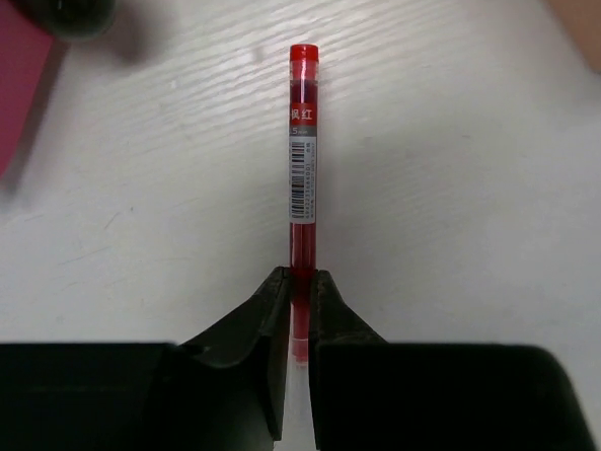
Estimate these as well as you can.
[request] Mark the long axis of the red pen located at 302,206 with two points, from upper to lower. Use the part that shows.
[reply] 305,44 and 300,361
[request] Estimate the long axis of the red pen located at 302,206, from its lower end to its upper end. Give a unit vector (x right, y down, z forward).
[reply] (0.01, -0.97, -0.23)
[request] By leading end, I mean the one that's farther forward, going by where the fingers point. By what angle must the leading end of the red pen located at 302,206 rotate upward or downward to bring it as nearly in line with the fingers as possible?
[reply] Turn it 54° downward.
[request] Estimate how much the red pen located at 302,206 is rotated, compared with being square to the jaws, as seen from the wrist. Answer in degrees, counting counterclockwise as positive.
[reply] -2
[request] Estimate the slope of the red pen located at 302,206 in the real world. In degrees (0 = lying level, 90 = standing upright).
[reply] 1°.
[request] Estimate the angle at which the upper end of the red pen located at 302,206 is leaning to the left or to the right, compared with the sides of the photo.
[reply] 1° to the right.
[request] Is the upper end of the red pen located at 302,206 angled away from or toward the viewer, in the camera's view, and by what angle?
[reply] 12° toward the viewer.
